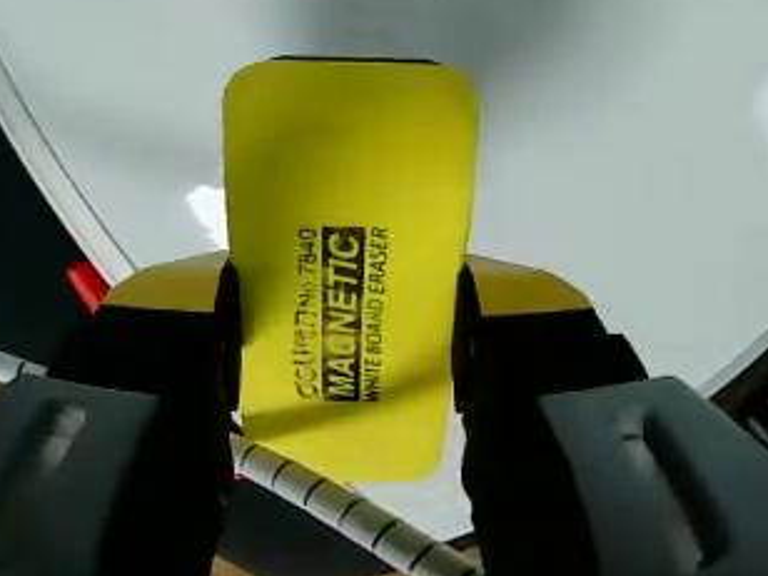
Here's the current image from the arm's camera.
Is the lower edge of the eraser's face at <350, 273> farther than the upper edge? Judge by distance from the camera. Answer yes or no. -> Yes
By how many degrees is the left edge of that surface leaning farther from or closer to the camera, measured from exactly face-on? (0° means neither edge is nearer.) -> Closer to the camera by 1°
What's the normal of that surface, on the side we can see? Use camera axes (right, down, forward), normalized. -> [0.07, 0.45, -0.89]
